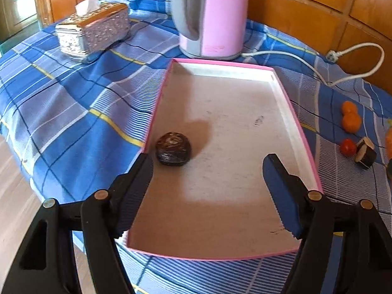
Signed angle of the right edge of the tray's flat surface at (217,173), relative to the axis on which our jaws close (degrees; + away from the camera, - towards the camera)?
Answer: 5
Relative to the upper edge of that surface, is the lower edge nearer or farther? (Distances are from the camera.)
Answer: nearer
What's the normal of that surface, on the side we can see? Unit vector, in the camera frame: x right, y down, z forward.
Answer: x=0.06, y=-0.57, z=-0.82
